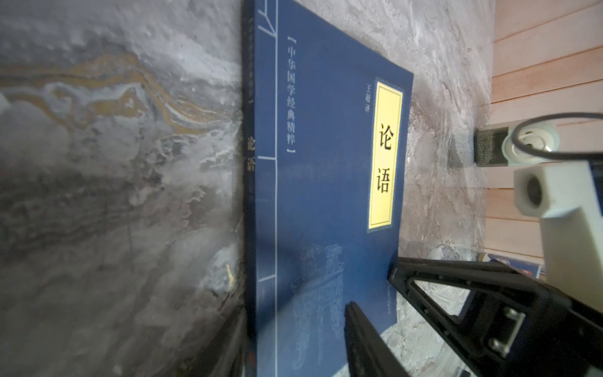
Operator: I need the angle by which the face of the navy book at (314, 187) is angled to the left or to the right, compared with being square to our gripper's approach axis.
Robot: 41° to the right.
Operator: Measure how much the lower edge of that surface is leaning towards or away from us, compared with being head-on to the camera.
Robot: 2° away from us.
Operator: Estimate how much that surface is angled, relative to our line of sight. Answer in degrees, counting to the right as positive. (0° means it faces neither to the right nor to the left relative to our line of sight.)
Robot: 43
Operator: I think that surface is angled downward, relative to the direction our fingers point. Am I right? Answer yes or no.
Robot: No.
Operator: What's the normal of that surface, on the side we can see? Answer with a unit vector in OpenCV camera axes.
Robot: [0.64, 0.03, -0.77]
